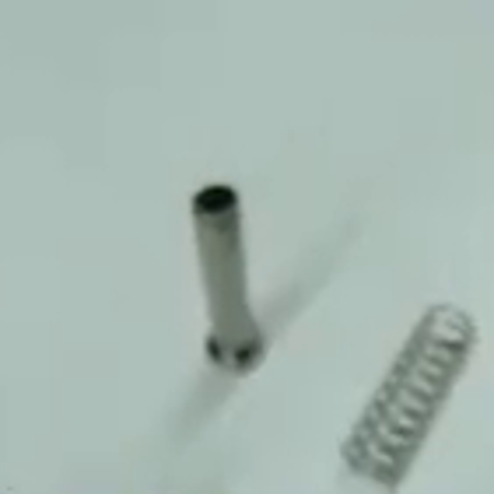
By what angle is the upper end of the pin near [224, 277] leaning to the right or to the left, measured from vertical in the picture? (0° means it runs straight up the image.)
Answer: to the left by 8°
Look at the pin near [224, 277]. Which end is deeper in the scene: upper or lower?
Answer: the lower end
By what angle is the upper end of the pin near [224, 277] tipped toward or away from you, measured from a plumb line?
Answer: 0°
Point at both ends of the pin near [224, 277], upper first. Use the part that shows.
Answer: [212, 183] and [239, 370]
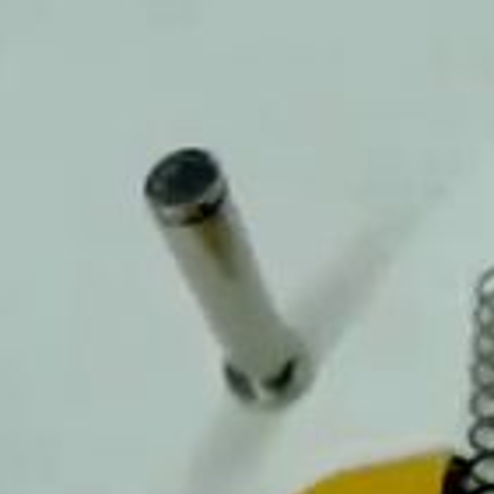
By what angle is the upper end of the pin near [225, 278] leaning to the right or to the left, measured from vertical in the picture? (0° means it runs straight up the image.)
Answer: to the left by 25°
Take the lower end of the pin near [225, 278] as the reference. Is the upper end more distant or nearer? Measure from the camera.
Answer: nearer
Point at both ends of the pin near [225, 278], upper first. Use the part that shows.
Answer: [170, 153] and [286, 400]
